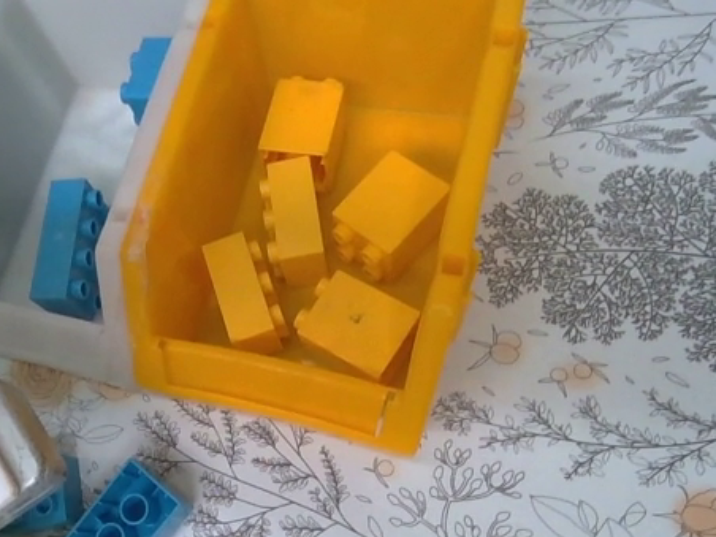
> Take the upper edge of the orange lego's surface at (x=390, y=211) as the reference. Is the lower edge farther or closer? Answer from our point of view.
closer
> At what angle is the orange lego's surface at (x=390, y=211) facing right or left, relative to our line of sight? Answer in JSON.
{"direction": "none", "degrees": 0}
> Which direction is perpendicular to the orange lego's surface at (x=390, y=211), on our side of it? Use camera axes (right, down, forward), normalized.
(-0.04, -0.42, -0.91)
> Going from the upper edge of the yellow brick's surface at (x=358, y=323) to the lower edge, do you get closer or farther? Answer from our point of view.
closer
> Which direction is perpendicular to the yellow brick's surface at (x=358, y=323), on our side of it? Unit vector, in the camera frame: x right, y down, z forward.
(-0.07, -0.41, -0.91)
